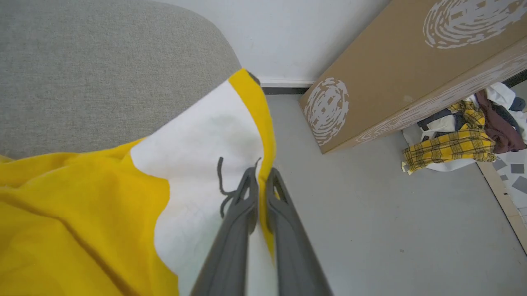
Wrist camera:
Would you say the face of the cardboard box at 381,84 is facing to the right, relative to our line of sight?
No

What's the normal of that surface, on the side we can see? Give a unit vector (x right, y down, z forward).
(-0.83, 0.14, -0.54)

